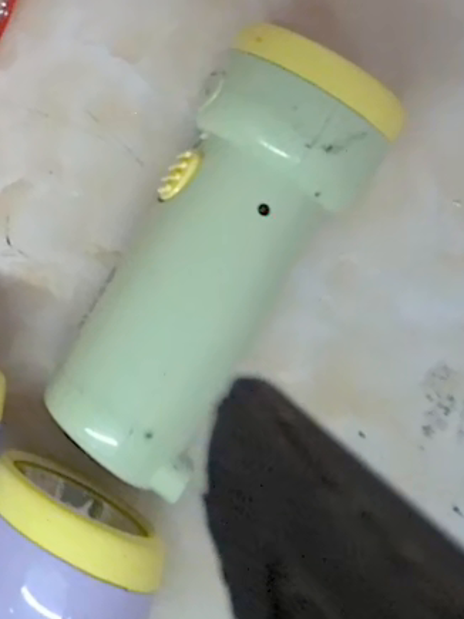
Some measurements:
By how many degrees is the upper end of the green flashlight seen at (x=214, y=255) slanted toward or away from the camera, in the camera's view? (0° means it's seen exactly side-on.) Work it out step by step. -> Ends: upper (x=335, y=53); lower (x=92, y=457)
Axis, lower to upper (right, down, forward): x=0.55, y=-0.83, z=-0.02
Result: 0 degrees.
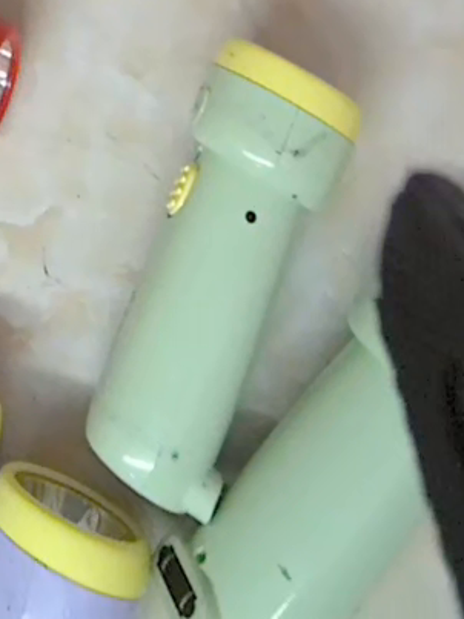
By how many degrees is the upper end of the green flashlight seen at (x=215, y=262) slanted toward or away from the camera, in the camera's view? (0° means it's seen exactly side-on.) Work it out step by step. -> Ends: upper (x=290, y=61); lower (x=130, y=487)
Axis, lower to upper (right, down, forward): x=0.45, y=-0.89, z=-0.10
Result: Toward by 5 degrees.
